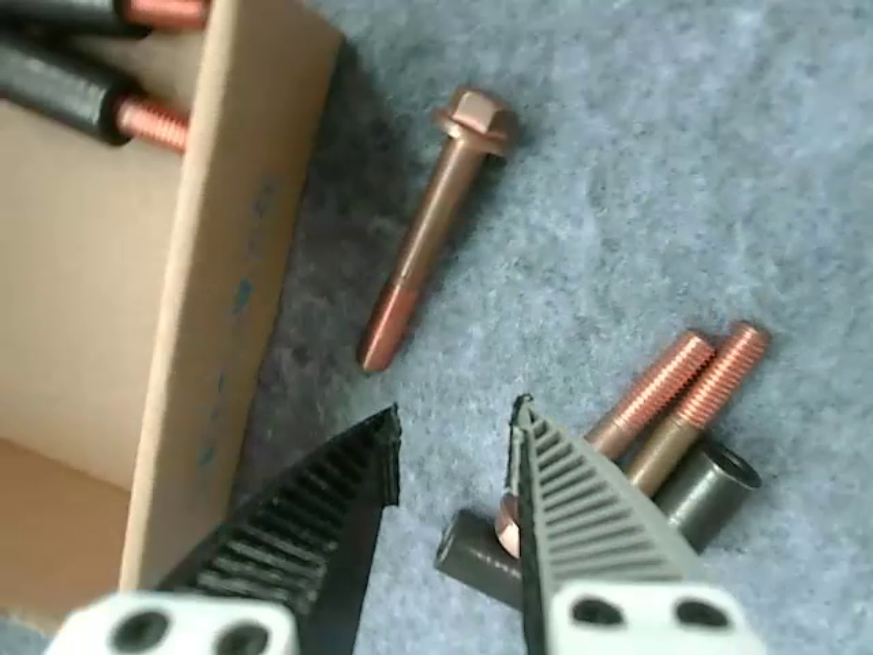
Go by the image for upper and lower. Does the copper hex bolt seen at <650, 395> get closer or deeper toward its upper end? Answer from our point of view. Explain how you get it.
Ends: upper <704, 338>; lower <598, 451>
Axis, lower to upper (right, down, forward): [0.54, -0.76, -0.35]
Result: Closer.
